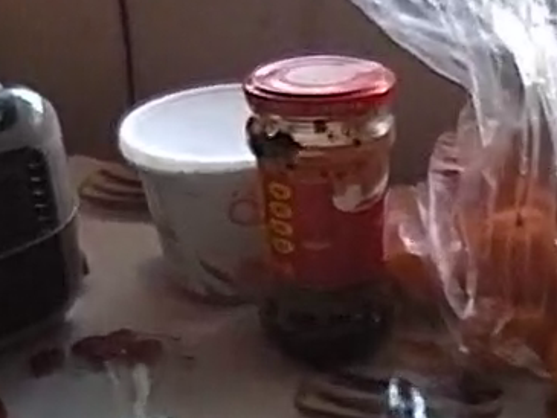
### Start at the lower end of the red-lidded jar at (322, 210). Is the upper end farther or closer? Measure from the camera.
closer

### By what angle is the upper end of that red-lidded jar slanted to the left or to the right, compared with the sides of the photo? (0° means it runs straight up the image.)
left by 2°

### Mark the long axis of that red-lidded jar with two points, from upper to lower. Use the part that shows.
(317, 55) and (327, 366)

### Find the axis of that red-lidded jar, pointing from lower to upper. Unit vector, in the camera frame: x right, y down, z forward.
(-0.06, -0.90, -0.43)

